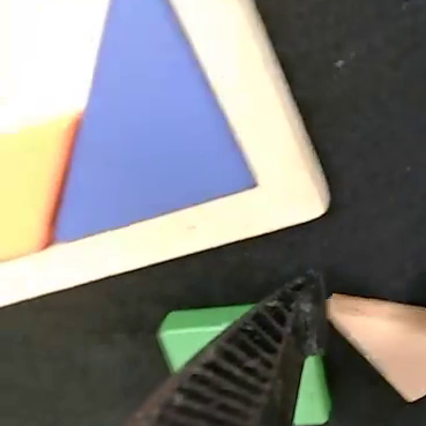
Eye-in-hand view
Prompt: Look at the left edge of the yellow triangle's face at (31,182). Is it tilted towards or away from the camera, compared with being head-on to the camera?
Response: Away

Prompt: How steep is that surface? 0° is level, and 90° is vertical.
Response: 3°

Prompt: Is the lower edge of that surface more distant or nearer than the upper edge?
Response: More distant

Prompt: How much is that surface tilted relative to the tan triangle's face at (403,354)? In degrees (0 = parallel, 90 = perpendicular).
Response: 7°

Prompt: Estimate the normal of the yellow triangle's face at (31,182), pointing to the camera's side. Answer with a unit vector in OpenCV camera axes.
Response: (-0.31, 0.41, -0.85)

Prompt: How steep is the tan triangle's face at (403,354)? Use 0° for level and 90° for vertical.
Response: 5°

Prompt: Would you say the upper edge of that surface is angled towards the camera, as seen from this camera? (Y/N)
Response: Y

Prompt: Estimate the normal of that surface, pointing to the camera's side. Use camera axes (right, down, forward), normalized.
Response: (-0.31, 0.52, -0.79)

